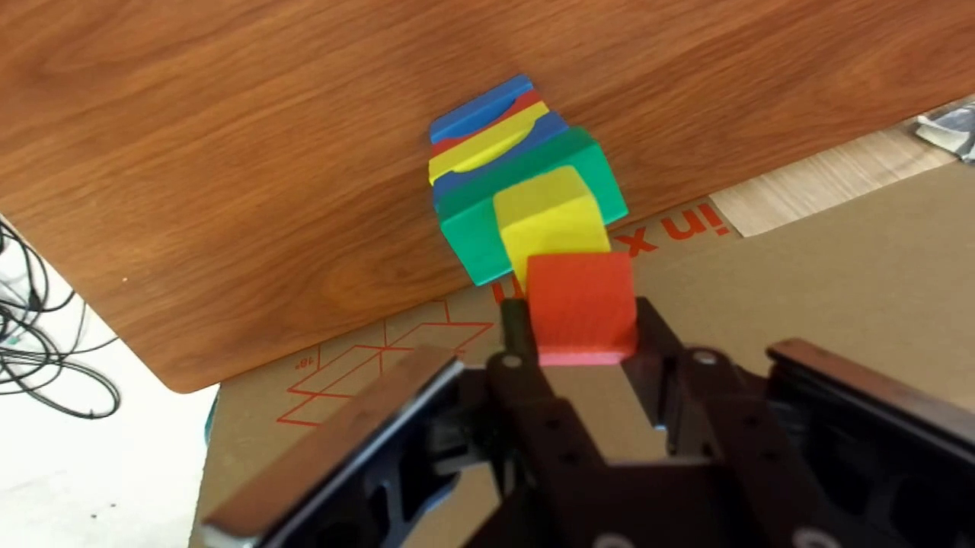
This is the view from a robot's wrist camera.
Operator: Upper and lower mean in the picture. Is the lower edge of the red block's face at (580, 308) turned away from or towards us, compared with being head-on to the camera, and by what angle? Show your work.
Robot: Normal (right, down, forward): (-0.08, -0.39, -0.92)
Result: 19 degrees towards
